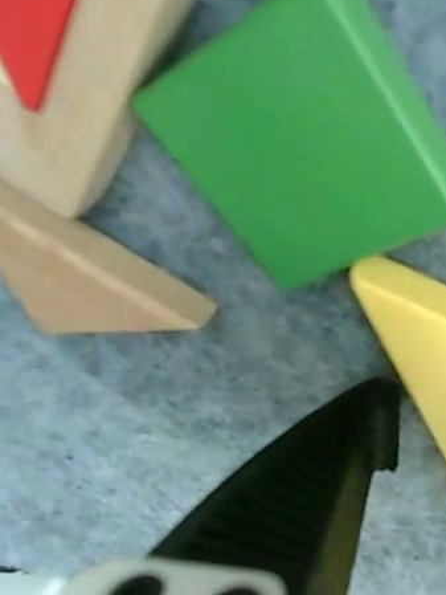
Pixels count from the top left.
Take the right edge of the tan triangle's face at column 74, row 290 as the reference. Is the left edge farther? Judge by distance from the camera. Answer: Yes.
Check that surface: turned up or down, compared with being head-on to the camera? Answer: Down.
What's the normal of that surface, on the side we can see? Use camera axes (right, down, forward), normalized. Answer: (-0.46, 0.59, -0.66)
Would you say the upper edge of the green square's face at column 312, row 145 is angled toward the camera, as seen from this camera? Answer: Yes.
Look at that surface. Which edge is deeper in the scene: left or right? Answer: Left.
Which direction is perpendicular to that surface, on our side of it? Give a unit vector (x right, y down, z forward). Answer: (-0.45, 0.59, -0.67)
